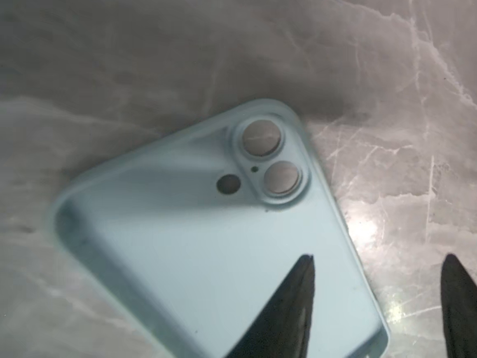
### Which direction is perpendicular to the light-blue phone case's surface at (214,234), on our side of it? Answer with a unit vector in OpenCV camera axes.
(0.03, 0.44, -0.90)

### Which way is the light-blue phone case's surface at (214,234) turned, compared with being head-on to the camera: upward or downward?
down

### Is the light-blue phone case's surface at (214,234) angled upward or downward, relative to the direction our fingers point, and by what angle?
10 deg up

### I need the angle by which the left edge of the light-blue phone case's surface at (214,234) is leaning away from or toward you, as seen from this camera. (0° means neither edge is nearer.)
0 deg

